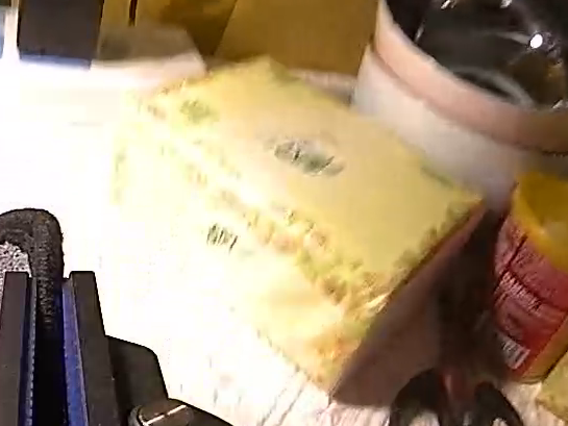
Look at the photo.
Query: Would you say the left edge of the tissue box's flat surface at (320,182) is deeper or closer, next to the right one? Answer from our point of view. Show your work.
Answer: Normal (right, down, forward): x=0.28, y=-0.74, z=-0.61
Result: Closer
